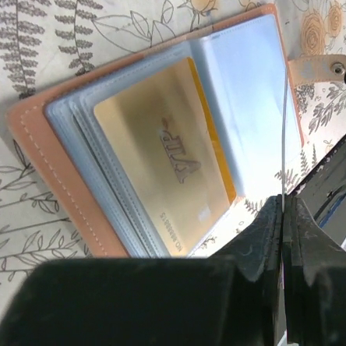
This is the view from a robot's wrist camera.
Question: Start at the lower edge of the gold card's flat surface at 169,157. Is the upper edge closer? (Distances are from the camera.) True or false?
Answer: True

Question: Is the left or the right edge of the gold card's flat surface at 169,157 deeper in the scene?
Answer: Right

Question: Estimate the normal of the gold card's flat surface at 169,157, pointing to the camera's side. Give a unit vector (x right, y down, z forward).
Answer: [0.66, 0.17, -0.74]

